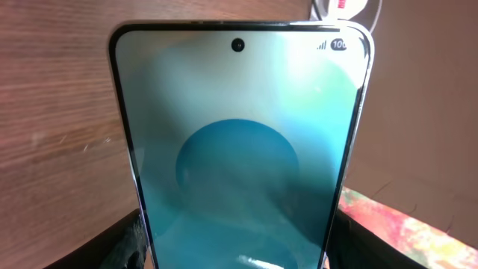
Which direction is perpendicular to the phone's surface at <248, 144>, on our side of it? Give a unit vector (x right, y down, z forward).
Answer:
x=-0.01, y=0.40, z=-0.92
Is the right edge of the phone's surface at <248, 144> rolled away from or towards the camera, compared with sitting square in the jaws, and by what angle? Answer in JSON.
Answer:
{"direction": "none", "degrees": 0}
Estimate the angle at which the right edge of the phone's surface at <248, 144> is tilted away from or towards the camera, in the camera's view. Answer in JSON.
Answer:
{"direction": "away", "degrees": 2}
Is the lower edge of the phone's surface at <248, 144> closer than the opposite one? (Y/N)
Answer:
N
